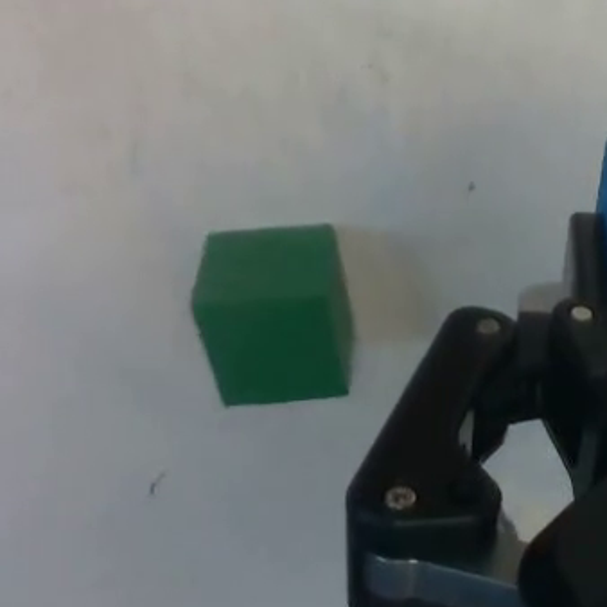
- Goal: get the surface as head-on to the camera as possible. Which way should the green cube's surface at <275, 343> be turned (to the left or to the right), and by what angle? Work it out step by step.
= Normal (right, down, forward): x=-0.08, y=0.56, z=-0.82
Result: turn it to the right by 7°
